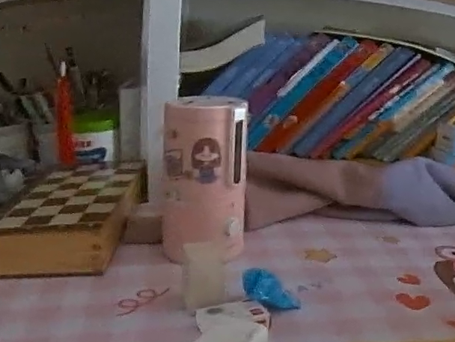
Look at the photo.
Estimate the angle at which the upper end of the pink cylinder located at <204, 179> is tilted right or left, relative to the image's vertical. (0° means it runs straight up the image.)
0°.
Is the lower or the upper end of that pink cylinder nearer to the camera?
Upper.
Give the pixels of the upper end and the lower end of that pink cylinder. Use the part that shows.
<205, 97> and <205, 261>
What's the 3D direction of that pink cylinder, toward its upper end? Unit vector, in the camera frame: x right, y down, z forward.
x=0.00, y=-0.97, z=-0.26
